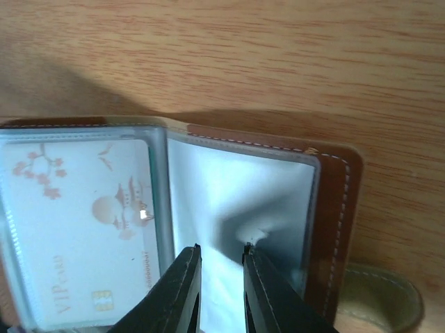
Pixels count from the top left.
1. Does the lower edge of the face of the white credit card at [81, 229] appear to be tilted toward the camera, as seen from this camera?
No.
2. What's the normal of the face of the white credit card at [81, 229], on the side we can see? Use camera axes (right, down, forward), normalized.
[0.06, 0.28, -0.96]
